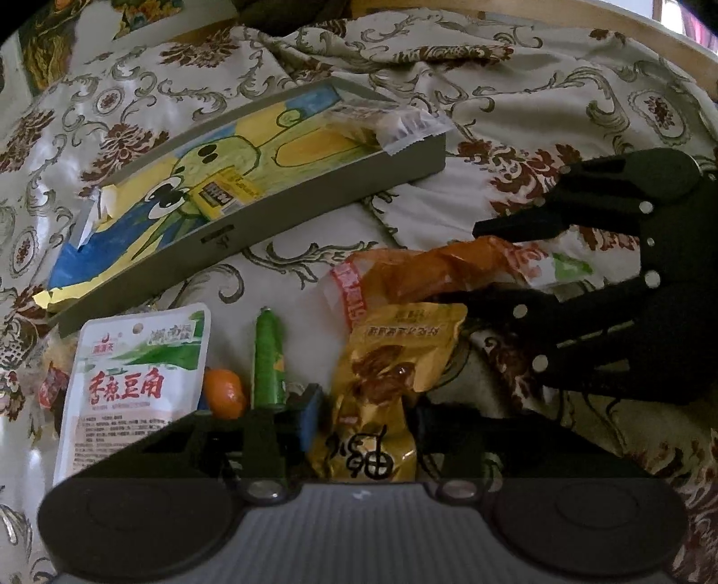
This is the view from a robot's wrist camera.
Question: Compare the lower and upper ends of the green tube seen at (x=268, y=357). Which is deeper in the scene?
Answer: Upper.

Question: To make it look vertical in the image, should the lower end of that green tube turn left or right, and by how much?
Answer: Turn it left by 1°.

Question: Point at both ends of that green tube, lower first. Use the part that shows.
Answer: (x=270, y=408) and (x=268, y=307)

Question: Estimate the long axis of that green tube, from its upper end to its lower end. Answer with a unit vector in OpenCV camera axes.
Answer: x=0.17, y=0.71, z=-0.68

